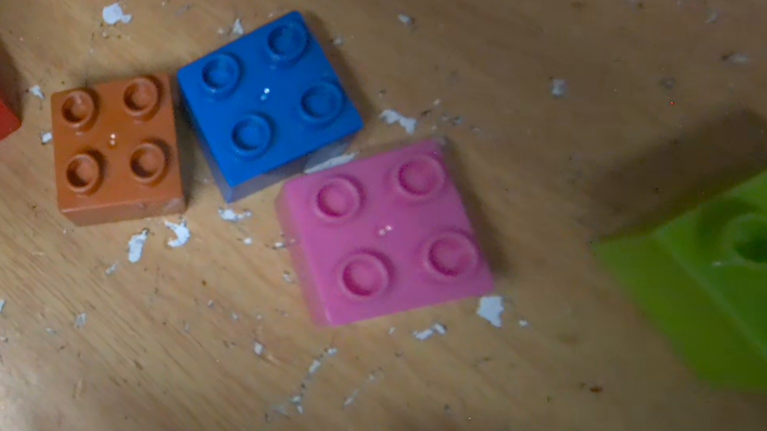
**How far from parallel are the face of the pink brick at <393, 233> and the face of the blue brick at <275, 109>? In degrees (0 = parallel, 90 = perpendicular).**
1 degree

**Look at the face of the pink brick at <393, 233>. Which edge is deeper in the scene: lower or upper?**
Upper

